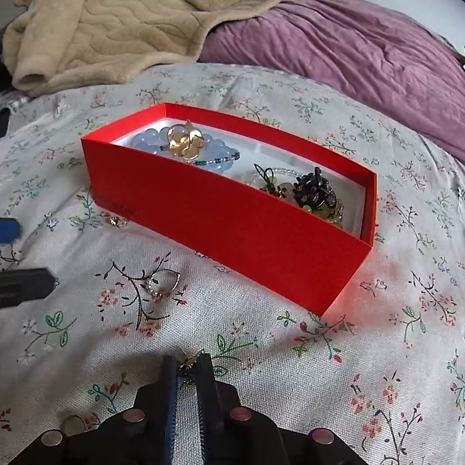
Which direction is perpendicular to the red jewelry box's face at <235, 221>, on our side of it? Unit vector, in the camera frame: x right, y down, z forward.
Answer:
x=-0.46, y=0.52, z=-0.72
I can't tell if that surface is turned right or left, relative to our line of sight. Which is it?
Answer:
left
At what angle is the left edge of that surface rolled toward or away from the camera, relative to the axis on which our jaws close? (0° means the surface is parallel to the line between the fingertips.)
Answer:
away by 34 degrees
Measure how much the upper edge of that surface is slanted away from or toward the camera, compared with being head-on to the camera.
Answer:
toward by 33 degrees
